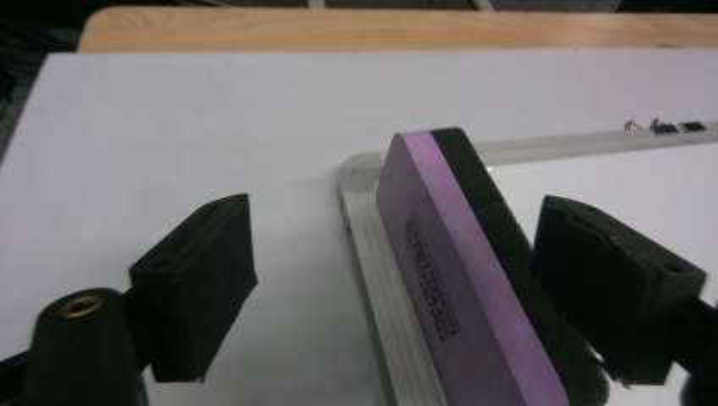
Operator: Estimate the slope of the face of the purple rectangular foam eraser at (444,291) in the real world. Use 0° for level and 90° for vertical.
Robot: 86°
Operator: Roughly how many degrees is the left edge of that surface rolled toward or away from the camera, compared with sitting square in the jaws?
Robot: 71° away from the camera
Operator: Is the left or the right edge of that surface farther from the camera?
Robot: The left edge
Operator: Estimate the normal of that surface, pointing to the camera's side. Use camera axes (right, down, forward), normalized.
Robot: x=-0.95, y=0.12, z=-0.30
